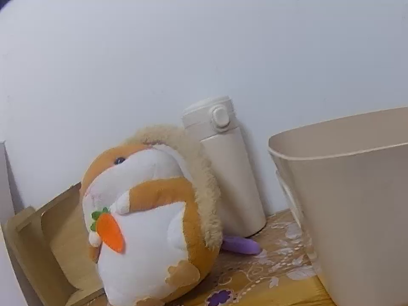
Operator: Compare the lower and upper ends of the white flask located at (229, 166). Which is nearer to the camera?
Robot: The upper end
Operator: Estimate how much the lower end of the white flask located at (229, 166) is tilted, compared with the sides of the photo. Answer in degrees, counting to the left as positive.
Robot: -19
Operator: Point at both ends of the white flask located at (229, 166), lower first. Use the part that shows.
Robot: (254, 234) and (207, 99)
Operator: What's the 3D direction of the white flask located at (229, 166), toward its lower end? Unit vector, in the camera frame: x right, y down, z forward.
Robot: (0.36, 0.93, 0.12)
